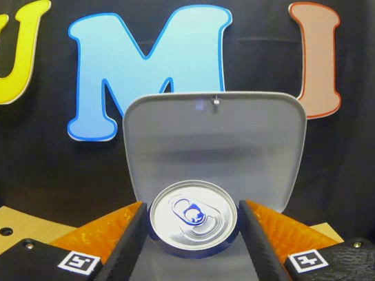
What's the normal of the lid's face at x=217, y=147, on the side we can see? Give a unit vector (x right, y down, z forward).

x=-0.09, y=0.44, z=-0.89

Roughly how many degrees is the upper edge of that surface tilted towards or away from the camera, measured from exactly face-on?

towards by 28°

